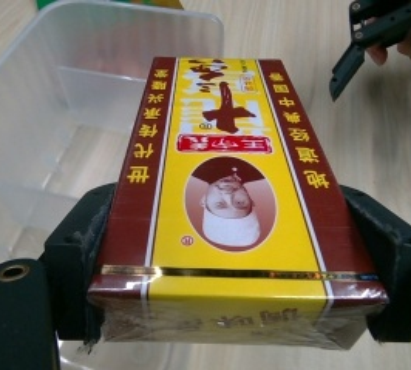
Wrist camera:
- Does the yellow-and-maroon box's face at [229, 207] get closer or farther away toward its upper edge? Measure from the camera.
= farther away
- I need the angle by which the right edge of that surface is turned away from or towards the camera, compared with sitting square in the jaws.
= away from the camera by 1°
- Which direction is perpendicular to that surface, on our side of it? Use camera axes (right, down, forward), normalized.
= [0.05, -0.72, -0.70]
